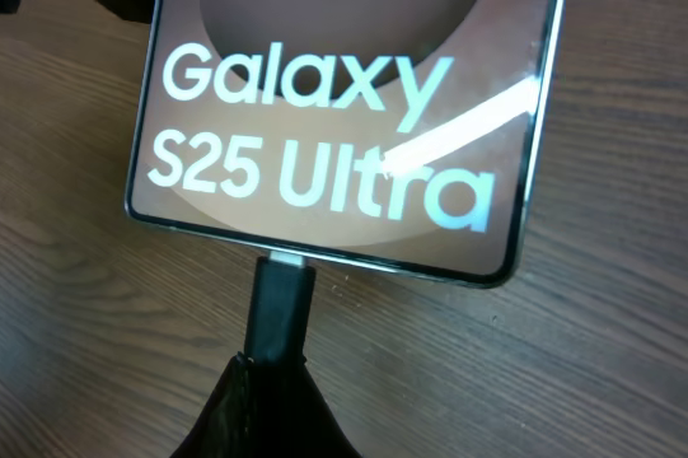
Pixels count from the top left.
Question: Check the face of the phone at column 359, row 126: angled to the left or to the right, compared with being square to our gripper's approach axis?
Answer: To the left

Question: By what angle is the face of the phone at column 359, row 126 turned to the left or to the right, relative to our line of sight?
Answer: 8 degrees to the left

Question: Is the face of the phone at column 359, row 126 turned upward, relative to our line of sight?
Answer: Yes

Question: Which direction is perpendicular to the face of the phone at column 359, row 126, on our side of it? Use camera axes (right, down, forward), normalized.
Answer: (-0.16, -0.08, -0.98)

